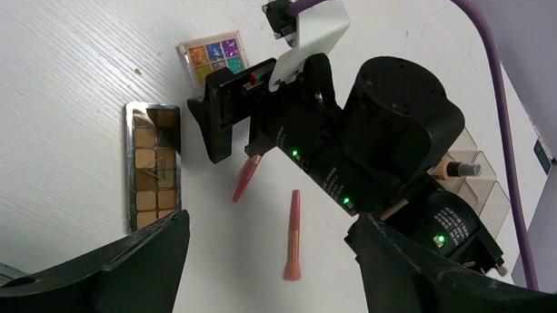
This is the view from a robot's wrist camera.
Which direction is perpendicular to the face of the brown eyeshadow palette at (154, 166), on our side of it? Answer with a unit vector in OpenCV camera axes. [0.53, 0.01, -0.85]
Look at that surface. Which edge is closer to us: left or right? Left
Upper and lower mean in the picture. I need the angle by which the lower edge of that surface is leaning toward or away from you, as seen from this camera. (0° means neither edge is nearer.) 2 degrees away
